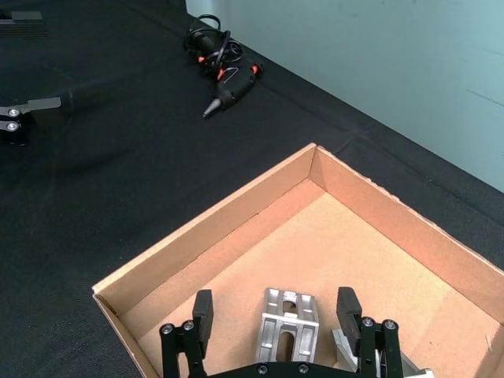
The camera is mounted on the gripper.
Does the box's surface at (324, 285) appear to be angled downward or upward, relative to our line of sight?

upward

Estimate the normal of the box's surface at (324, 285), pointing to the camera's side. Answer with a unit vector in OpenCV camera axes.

[0.07, -0.64, -0.77]

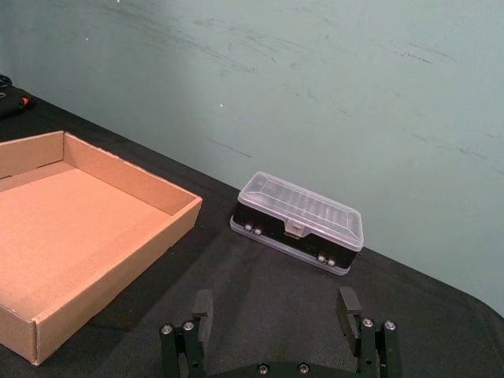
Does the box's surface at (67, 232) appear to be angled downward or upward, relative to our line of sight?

upward

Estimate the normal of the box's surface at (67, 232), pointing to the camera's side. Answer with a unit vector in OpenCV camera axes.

[0.31, -0.85, -0.43]

